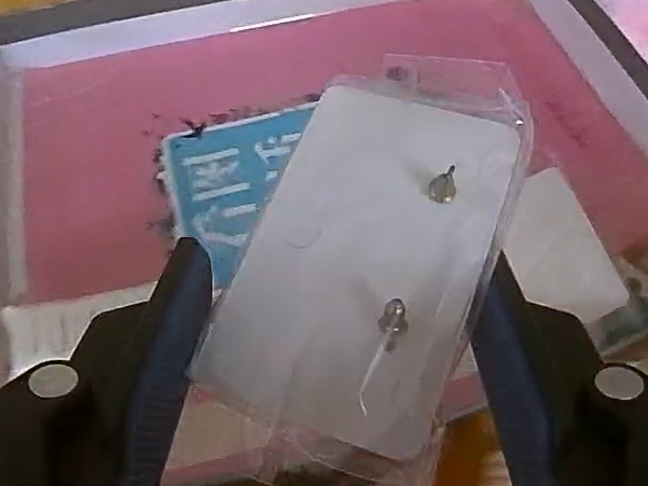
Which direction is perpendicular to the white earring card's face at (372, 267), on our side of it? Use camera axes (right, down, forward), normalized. [-0.03, -0.39, -0.92]
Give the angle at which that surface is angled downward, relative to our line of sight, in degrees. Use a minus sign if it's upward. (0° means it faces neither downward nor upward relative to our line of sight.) -21
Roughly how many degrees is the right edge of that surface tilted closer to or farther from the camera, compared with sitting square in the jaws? 2° closer
